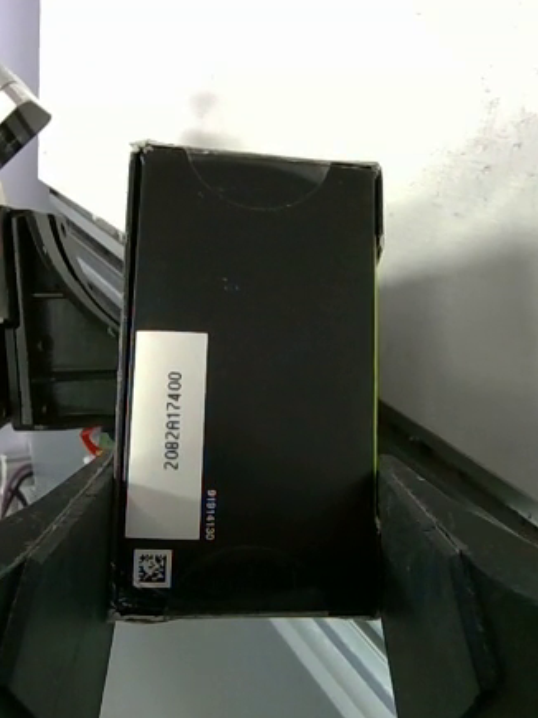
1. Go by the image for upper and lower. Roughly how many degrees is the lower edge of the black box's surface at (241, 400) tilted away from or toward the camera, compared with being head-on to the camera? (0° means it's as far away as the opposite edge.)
7 deg toward
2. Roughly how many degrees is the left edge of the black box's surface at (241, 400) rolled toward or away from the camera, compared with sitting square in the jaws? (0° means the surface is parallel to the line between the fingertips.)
3 deg toward
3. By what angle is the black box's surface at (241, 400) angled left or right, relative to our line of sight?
3 deg right
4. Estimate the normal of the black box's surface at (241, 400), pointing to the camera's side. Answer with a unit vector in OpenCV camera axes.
[0.09, -0.18, -0.98]
